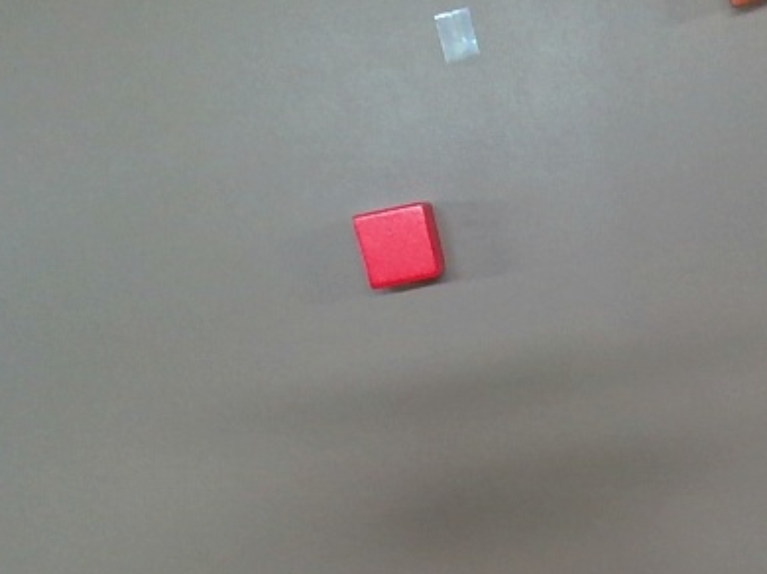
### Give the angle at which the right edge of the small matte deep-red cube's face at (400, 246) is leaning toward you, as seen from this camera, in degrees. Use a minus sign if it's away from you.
8

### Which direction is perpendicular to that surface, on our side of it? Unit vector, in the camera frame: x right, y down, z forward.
[-0.16, 0.10, -0.98]

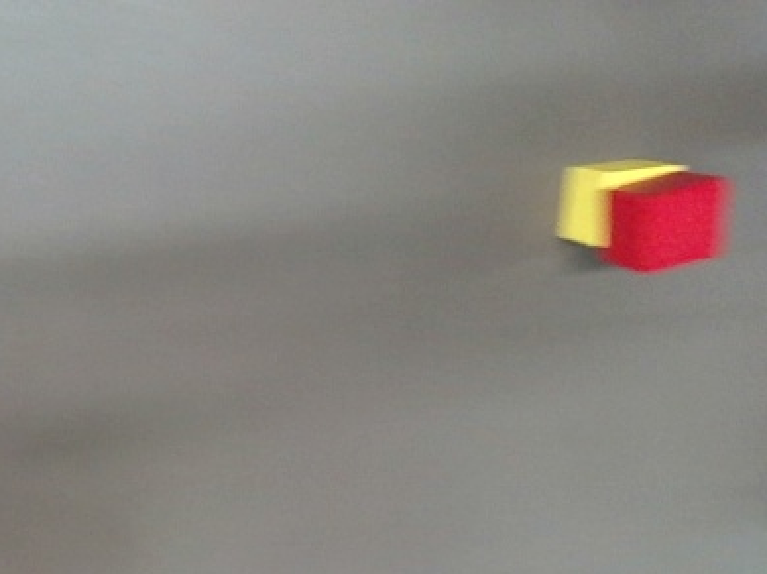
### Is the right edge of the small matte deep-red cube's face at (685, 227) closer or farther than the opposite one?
Farther

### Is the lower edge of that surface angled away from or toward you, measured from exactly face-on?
Away

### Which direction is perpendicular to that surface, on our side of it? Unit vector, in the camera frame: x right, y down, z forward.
[0.37, 0.25, -0.90]

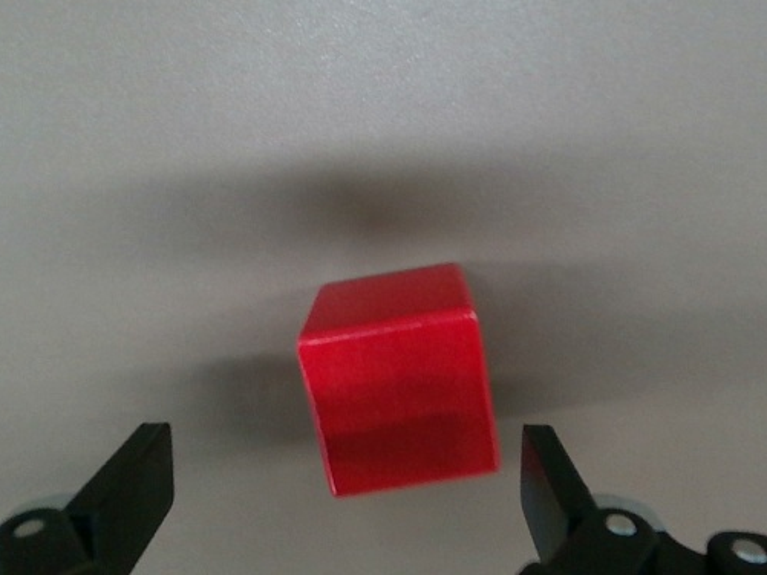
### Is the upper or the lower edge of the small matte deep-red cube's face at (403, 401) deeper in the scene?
The lower edge

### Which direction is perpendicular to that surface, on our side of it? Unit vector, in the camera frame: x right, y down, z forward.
[-0.01, 0.29, -0.96]

